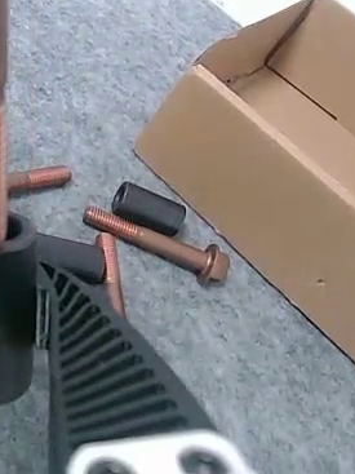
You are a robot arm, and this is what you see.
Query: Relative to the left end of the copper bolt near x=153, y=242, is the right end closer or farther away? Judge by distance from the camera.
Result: farther away
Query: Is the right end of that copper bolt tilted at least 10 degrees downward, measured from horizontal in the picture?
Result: yes
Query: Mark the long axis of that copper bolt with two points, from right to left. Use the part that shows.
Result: x=228, y=272 and x=84, y=213
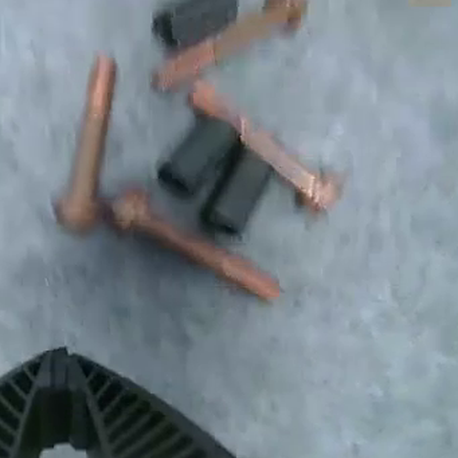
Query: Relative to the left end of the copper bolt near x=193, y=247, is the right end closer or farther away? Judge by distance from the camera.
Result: farther away
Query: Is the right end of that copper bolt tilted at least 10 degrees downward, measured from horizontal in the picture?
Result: yes
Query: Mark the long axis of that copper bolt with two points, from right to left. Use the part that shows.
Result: x=279, y=293 and x=111, y=203
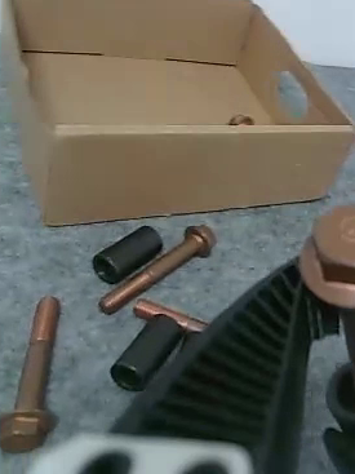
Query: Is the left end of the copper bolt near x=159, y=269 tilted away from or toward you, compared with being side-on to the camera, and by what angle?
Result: toward by 31 degrees
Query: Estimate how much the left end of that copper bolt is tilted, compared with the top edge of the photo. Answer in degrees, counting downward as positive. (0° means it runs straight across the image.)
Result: 35
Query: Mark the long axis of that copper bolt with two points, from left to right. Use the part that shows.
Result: x=100, y=310 and x=213, y=232
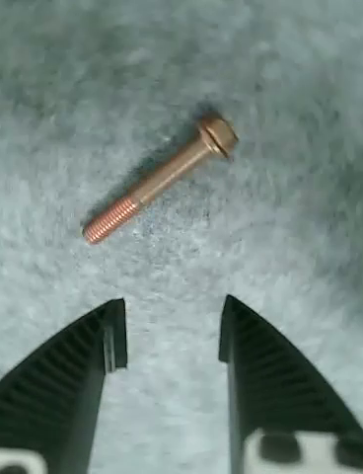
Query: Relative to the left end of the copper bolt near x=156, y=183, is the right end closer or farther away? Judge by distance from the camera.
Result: closer
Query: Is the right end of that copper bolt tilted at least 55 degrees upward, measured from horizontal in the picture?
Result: no
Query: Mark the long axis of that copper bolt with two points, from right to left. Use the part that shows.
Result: x=229, y=124 and x=86, y=239
